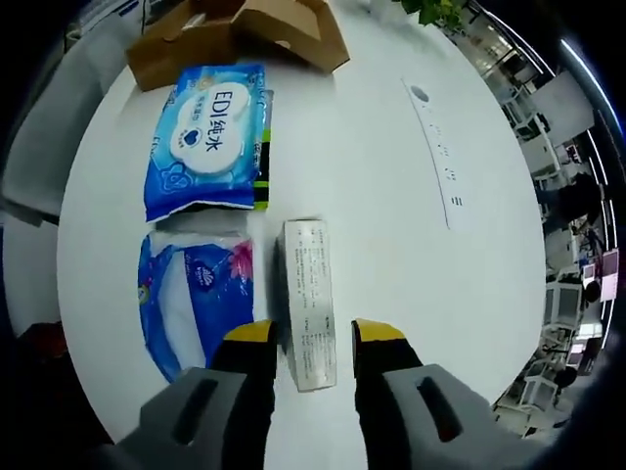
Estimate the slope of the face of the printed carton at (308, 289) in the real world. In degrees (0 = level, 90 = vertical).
3°
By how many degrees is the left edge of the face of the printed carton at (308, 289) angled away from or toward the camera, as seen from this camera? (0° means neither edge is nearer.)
toward by 13°
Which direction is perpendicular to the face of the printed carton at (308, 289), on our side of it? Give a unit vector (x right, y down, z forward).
(0.24, -0.19, -0.95)
